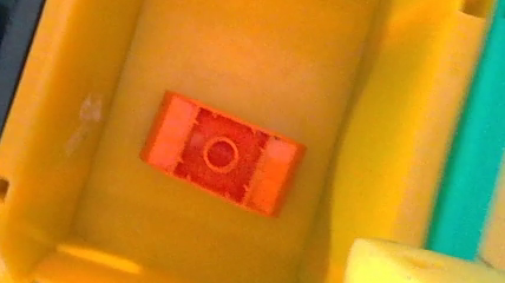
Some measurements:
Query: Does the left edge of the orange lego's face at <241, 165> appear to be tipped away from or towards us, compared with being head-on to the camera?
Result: Towards
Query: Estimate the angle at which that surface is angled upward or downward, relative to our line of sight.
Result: Down by 3 degrees
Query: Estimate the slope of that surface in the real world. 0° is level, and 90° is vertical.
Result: 7 degrees
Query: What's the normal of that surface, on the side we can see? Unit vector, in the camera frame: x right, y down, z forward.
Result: [0.16, 0.01, -0.99]
